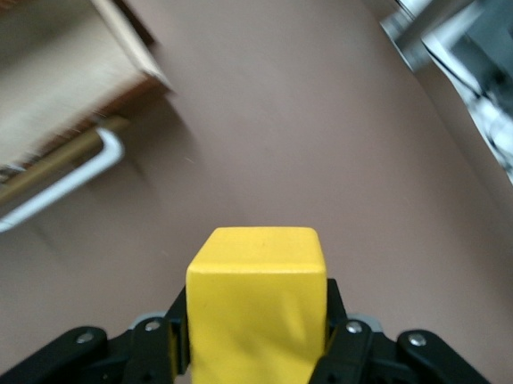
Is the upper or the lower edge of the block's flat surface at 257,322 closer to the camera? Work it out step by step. Normal (right, down, forward): (-0.07, 0.15, -0.99)
Result: the upper edge
